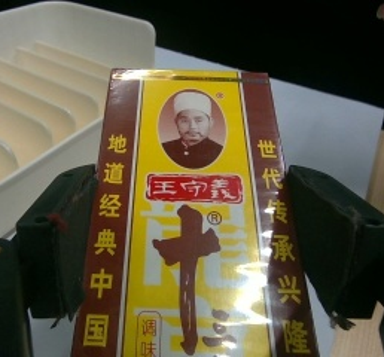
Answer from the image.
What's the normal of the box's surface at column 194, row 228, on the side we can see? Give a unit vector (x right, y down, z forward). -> (0.10, -0.50, -0.86)
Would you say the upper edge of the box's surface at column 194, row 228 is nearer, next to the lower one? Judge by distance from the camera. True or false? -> False
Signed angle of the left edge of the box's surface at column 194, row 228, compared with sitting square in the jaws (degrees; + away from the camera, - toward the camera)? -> -1
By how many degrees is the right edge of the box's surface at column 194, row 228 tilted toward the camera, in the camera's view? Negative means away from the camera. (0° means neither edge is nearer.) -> -7
